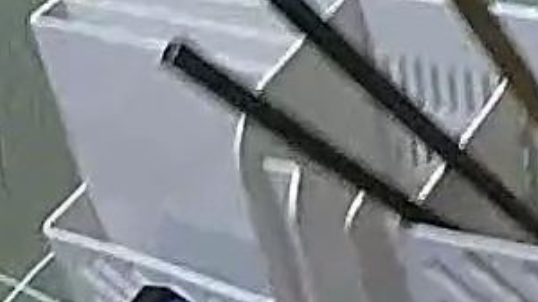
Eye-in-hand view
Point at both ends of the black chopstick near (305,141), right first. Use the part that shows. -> (448,232) and (166,46)
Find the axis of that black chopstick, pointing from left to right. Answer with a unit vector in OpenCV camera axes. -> x=0.75, y=0.47, z=0.47
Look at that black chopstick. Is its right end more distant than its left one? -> Yes
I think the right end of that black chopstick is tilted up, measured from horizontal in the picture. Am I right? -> No
